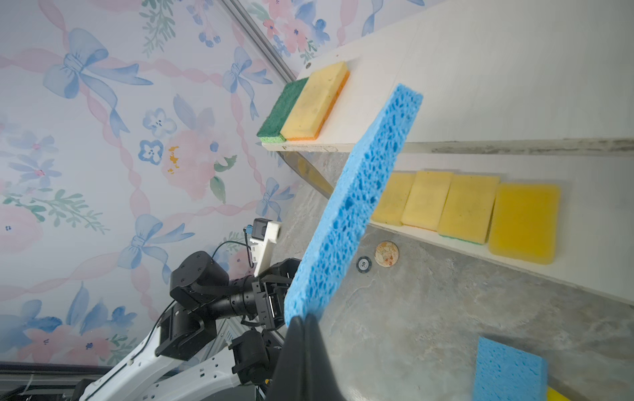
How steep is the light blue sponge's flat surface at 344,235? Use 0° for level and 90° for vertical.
59 degrees
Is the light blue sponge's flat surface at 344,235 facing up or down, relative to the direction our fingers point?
up
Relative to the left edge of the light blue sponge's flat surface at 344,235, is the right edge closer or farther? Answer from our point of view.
farther
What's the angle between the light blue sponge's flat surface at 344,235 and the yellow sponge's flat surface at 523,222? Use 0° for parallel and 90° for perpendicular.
61 degrees
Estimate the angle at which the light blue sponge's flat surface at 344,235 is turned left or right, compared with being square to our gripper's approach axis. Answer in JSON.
{"direction": "right", "degrees": 15}
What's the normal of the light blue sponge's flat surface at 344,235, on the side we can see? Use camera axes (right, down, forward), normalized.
x=0.29, y=-0.09, z=-0.95
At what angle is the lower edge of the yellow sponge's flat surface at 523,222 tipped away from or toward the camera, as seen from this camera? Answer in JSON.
{"direction": "toward", "degrees": 25}
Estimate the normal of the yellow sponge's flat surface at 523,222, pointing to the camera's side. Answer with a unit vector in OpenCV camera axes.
x=-0.60, y=-0.48, z=-0.64
